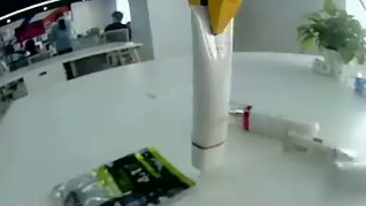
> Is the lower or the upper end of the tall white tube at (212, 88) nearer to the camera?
upper
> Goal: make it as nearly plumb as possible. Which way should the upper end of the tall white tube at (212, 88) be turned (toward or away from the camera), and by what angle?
turn it toward the camera by 4 deg
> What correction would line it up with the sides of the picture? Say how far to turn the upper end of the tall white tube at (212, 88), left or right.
turn it left by 3 deg
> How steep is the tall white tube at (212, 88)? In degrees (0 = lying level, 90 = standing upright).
84 deg
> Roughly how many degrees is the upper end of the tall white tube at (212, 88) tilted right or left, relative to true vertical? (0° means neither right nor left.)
right by 4 deg
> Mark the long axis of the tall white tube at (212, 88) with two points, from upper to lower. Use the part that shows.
(213, 6) and (206, 171)
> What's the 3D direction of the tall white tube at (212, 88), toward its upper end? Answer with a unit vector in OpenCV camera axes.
[0.02, -0.96, -0.27]
